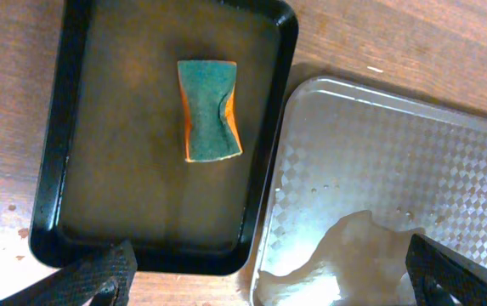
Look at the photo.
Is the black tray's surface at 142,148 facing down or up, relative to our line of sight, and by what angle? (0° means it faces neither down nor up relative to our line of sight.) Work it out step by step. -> Normal (right, down, forward): [0.19, 0.13, -0.97]
Result: Down by 7 deg.
